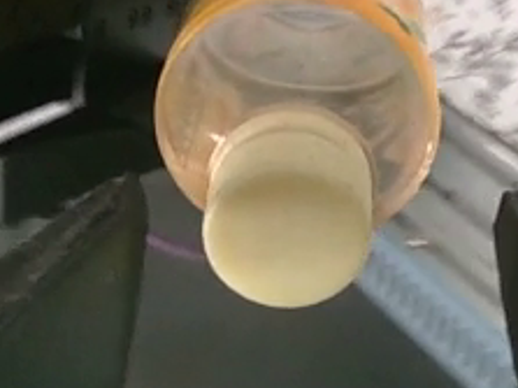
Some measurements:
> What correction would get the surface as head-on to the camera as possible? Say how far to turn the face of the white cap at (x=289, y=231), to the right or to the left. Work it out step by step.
Normal (right, down, forward): (-0.07, 0.35, -0.93)
Result: Turn it right by 2 deg
